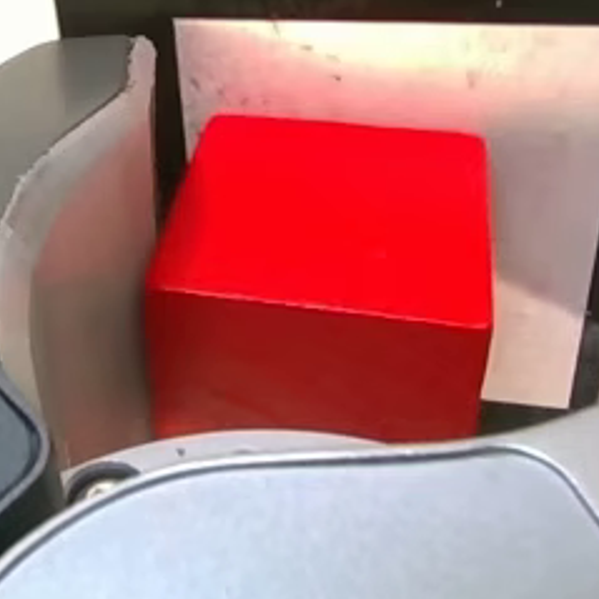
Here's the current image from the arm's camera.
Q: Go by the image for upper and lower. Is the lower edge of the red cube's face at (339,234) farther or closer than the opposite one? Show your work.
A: Normal (right, down, forward): [0.01, -0.72, -0.69]
Result: Closer.
